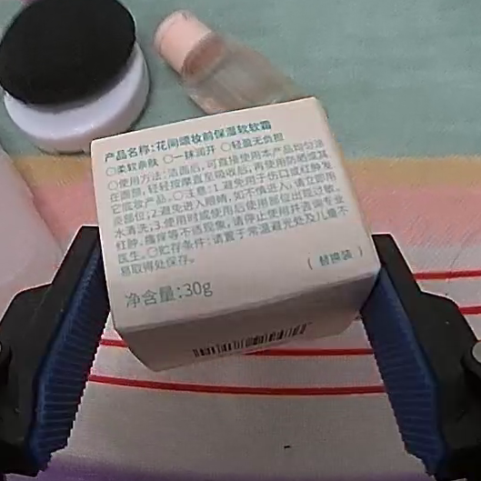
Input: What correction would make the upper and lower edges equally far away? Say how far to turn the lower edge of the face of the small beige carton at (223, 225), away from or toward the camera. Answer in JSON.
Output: {"turn": "away", "degrees": 23}
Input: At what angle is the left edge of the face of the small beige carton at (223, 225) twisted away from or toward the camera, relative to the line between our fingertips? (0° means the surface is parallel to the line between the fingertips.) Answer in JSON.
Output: {"direction": "away", "degrees": 2}
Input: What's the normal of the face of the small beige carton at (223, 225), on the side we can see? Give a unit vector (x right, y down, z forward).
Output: x=-0.01, y=-0.37, z=-0.93
